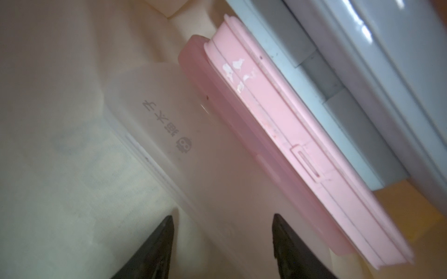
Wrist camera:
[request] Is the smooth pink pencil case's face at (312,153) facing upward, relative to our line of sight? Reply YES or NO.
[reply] NO
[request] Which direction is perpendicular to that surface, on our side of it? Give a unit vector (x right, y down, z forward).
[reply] [-0.25, 0.35, -0.90]
